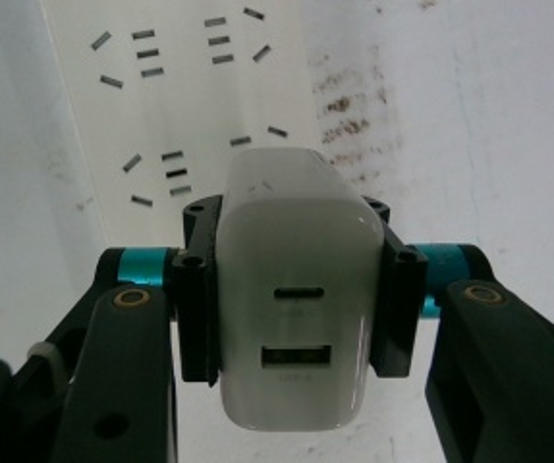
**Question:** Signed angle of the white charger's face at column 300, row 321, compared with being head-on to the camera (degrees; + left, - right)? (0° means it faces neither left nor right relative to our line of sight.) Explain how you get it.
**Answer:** Normal (right, down, forward): (0.12, 0.28, -0.95)
Result: -11

